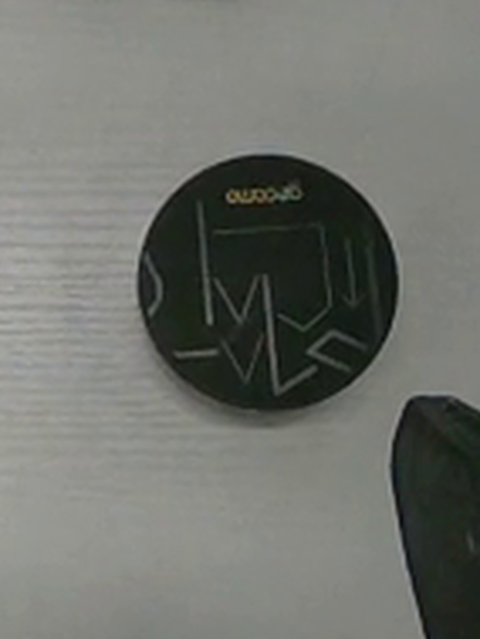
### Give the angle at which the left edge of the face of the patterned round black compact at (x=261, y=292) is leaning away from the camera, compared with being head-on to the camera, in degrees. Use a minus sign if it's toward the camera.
-6

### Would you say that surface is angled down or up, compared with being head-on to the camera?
up

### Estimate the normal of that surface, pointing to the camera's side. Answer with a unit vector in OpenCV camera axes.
(0.09, -0.13, -0.99)

